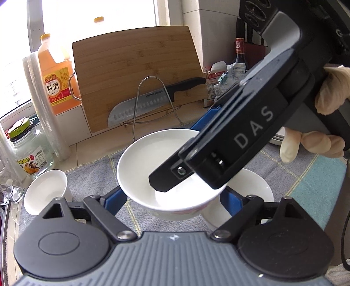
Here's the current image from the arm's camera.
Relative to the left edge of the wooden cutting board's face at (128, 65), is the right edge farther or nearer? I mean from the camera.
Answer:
farther
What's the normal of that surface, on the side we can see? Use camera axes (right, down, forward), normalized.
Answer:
(0.42, 0.12, -0.90)
